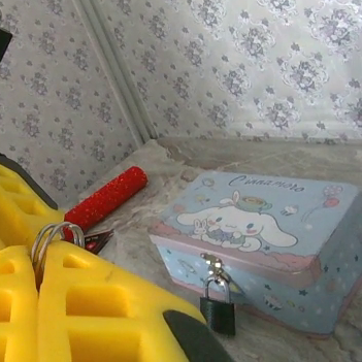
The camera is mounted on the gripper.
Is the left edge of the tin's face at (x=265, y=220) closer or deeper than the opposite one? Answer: deeper
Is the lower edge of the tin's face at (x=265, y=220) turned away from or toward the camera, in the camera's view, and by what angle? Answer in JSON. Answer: {"direction": "toward", "degrees": 52}
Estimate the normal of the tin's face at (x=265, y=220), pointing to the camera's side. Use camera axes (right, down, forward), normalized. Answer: (-0.33, -0.81, -0.49)
